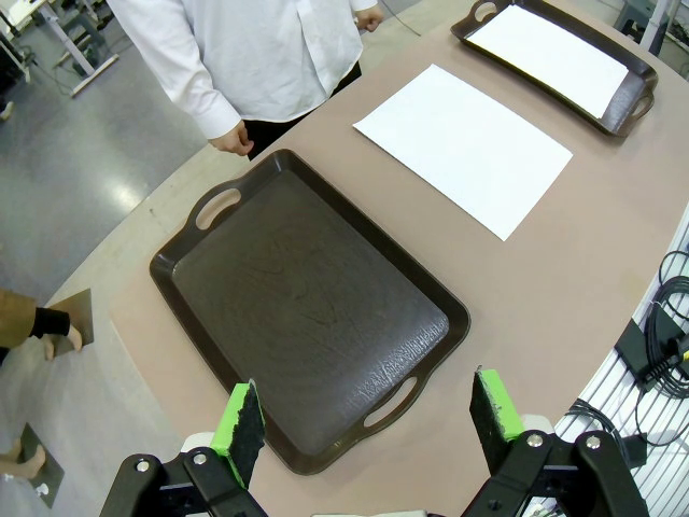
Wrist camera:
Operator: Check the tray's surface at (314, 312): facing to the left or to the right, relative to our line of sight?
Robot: left
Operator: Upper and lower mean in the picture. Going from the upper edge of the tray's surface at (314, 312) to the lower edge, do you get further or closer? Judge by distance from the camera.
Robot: closer
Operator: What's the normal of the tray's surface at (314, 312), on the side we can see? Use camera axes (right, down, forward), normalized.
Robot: (-0.14, -0.36, -0.92)
